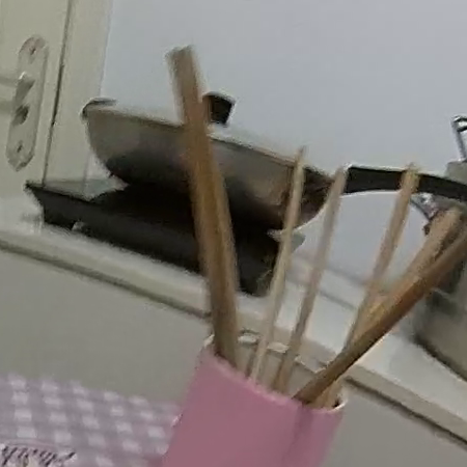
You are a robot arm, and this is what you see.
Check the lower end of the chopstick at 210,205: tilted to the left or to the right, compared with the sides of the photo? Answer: right
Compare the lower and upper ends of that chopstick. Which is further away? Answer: lower
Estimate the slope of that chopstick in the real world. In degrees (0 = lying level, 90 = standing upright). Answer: 65°
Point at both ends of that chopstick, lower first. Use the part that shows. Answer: 228,366 and 177,48
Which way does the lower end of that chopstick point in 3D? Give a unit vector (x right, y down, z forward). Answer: x=0.08, y=0.93, z=0.37
